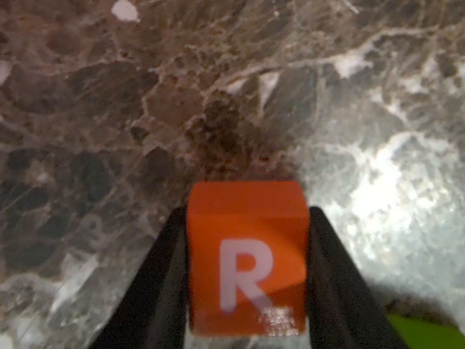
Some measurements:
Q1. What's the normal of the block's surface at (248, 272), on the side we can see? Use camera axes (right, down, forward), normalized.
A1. x=-0.02, y=0.44, z=-0.90

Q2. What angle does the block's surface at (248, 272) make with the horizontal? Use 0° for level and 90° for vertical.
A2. 3°

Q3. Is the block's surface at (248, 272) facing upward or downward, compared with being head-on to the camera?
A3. down

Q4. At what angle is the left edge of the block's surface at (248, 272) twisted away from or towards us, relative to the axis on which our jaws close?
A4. 1° towards

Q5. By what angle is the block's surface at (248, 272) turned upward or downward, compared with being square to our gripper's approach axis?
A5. 22° up

